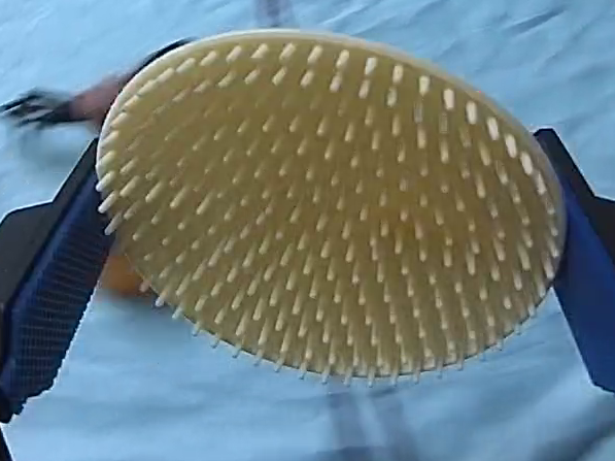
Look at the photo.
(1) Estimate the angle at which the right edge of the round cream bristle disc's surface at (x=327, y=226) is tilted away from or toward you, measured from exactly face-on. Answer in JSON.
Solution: {"direction": "toward", "degrees": 8}
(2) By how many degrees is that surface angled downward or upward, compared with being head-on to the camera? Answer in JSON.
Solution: {"direction": "down", "degrees": 26}
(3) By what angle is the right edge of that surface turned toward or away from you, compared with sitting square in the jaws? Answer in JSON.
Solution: {"direction": "toward", "degrees": 8}
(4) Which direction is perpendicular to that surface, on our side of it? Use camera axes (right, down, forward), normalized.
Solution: x=-0.15, y=0.45, z=-0.88
